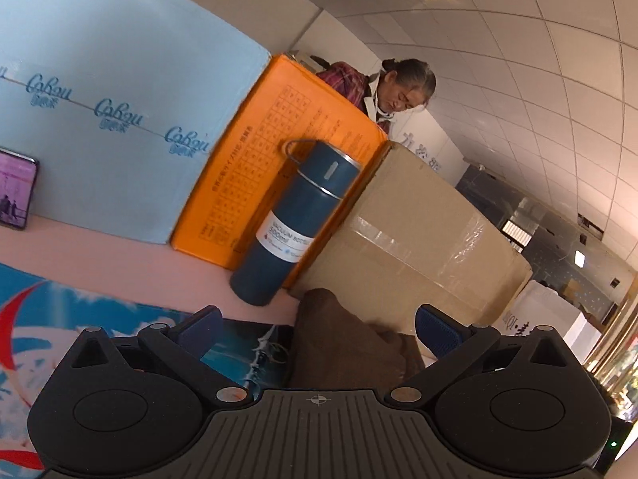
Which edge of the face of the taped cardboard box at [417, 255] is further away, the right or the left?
Right
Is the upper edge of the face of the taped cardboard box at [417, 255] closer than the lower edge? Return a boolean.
True
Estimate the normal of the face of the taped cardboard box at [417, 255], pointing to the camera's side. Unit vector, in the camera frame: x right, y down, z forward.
[0.13, 0.35, -0.93]
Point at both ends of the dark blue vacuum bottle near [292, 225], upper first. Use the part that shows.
[343, 152] and [242, 300]
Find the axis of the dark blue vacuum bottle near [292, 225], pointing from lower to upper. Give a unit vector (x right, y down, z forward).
[0.57, -0.78, -0.26]
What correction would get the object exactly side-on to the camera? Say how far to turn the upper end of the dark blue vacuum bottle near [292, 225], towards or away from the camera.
Turn it 17° away from the camera
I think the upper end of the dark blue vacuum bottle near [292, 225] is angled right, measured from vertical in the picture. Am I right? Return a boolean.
True
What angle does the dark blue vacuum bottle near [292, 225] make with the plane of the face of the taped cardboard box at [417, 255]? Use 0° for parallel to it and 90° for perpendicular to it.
2°
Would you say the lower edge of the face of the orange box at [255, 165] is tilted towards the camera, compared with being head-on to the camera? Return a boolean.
False
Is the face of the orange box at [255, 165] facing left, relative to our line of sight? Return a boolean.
False
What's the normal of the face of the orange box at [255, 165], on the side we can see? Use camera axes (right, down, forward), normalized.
[0.38, 0.48, -0.79]
